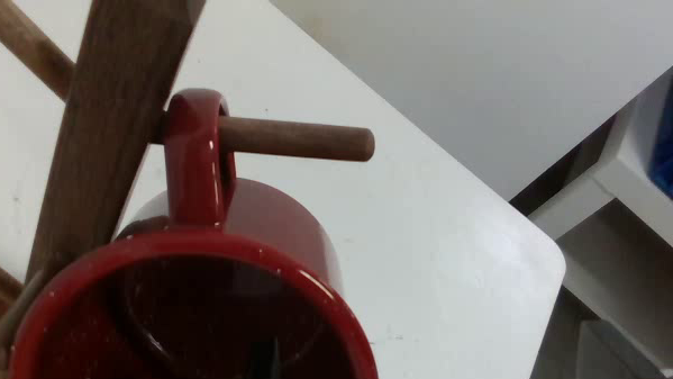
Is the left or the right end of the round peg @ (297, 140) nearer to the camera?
right

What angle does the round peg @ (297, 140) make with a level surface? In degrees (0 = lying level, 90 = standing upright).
30 degrees

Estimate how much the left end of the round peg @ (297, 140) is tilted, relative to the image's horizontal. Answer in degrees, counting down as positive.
-6

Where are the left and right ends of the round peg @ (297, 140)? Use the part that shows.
(219, 132) and (374, 149)

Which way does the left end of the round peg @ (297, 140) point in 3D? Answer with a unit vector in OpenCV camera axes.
x=-0.98, y=-0.12, z=0.15

